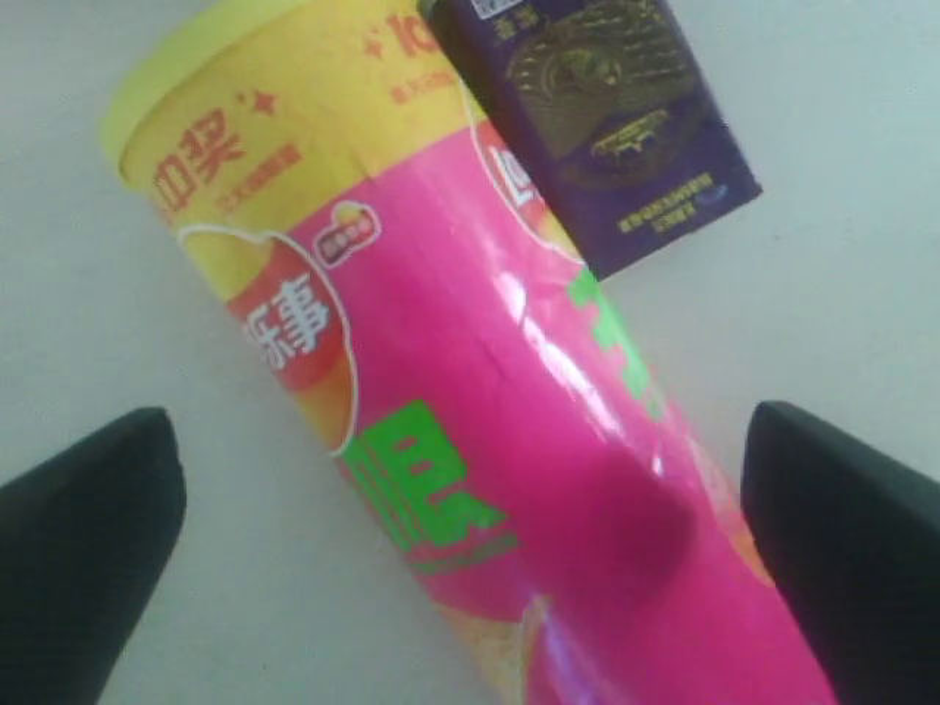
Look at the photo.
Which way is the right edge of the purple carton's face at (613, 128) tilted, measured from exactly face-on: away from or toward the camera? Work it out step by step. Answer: Normal (right, down, forward): [0.16, 0.01, -0.99]
Result: Away
